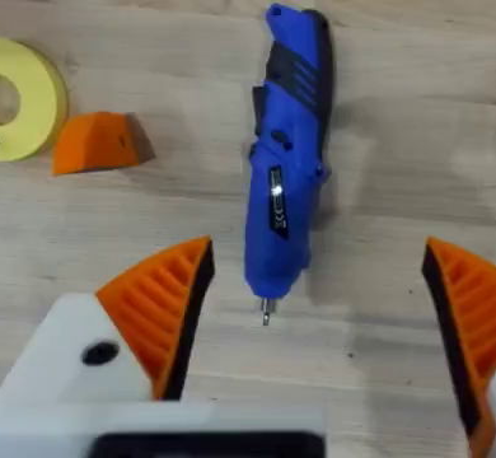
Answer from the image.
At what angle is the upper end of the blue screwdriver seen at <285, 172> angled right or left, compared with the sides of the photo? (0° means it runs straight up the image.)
7° right

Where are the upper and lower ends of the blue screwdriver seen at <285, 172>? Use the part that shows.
<306, 8> and <265, 325>

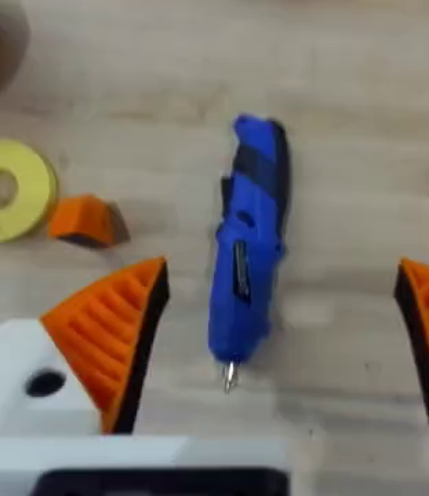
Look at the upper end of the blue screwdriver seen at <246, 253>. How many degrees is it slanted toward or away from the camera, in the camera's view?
9° away

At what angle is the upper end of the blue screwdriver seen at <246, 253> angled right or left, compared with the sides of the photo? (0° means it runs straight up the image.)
9° right

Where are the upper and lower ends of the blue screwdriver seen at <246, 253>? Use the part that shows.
<267, 118> and <225, 391>

